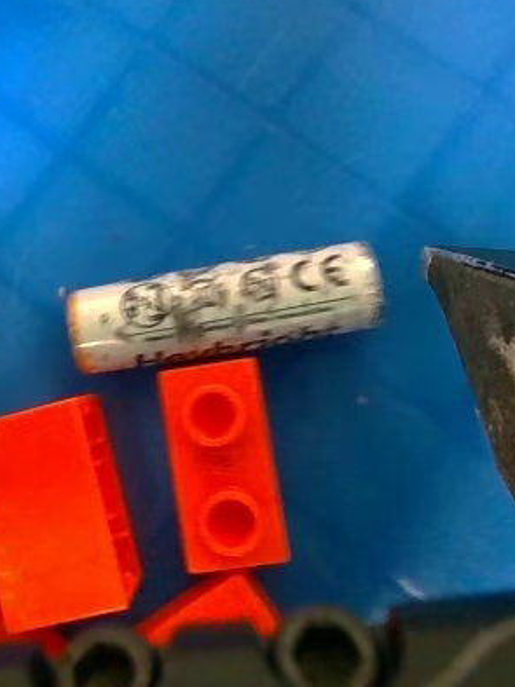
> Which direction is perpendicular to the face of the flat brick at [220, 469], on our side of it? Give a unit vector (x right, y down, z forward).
(0.14, -0.03, -0.99)
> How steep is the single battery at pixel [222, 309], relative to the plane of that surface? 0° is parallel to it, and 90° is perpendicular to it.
3 deg
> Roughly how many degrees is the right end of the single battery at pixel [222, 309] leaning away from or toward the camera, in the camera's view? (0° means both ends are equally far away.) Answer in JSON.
{"direction": "away", "degrees": 3}
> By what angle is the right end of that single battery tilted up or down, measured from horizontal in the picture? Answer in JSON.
{"direction": "up", "degrees": 10}
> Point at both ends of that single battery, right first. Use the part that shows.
[382, 282] and [69, 335]
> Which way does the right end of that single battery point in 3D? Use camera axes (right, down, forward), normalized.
(0.98, -0.17, 0.09)
